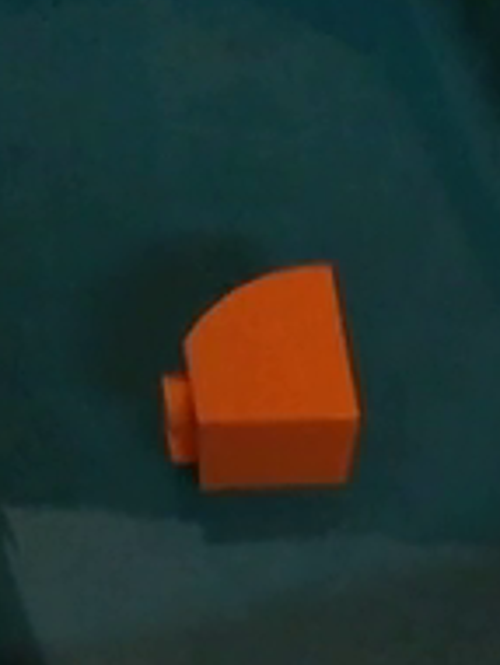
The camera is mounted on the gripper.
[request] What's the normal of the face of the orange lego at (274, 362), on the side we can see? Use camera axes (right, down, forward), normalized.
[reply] x=0.04, y=-0.47, z=-0.88
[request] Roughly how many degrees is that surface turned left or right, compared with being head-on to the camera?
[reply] 3° right
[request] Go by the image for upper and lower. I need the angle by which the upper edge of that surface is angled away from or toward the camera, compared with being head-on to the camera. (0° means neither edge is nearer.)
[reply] 27° away from the camera
